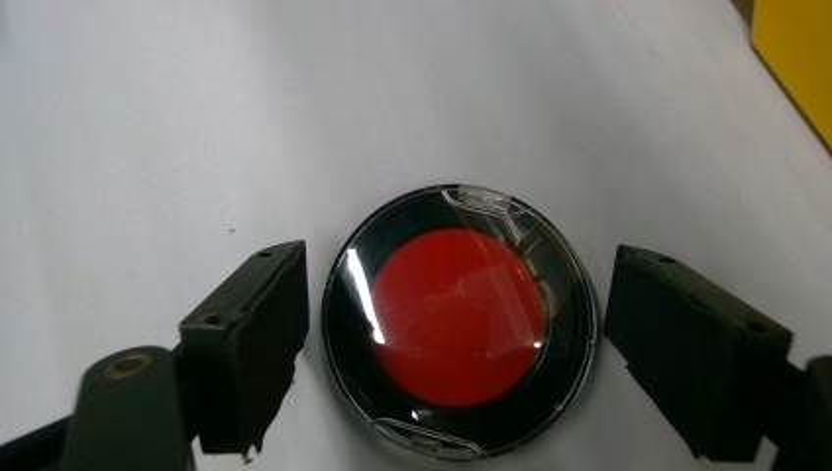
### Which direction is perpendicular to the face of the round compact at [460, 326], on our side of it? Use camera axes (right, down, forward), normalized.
(-0.04, -0.20, -0.98)

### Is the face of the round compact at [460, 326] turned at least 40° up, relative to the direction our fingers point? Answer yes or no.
No.

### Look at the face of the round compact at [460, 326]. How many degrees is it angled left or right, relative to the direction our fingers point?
3° left.

